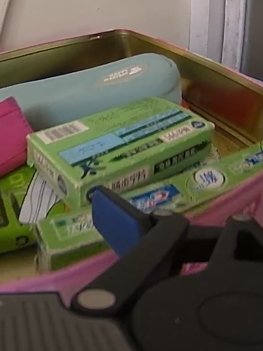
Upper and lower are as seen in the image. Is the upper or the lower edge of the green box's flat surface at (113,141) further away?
the upper edge

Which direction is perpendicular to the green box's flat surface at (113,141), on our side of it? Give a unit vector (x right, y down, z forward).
[0.03, -0.80, -0.60]

